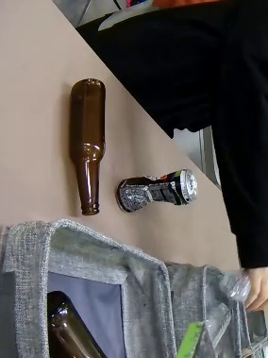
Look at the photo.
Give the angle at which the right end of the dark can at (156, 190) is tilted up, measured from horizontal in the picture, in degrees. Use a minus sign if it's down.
8

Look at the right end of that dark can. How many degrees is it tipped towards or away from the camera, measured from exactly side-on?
25° towards

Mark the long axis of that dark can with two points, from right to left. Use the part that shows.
(197, 185) and (116, 196)

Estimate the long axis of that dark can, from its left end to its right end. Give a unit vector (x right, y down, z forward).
[0.87, -0.13, -0.48]

